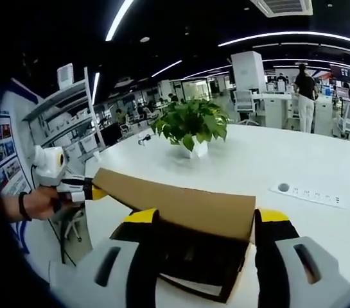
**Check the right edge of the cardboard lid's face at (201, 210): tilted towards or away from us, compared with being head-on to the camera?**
towards us

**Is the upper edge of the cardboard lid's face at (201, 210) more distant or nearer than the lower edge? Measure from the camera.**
more distant

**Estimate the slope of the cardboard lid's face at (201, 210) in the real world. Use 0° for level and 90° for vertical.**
18°

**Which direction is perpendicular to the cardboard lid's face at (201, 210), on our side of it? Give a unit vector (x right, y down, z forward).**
(-0.40, -0.68, -0.62)

